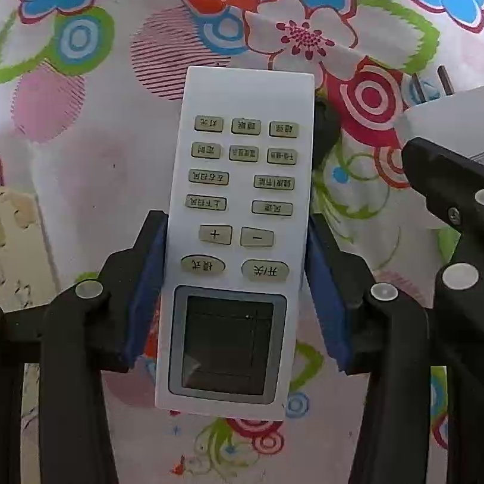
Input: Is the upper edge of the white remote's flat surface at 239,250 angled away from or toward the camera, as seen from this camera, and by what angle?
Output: 5 degrees toward.
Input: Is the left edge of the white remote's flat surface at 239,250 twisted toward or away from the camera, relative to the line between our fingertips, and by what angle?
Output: 5 degrees away.
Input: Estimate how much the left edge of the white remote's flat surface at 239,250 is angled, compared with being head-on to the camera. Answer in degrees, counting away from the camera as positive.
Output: 3
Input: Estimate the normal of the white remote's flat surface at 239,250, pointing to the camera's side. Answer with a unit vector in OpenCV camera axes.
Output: (-0.04, 0.06, -1.00)
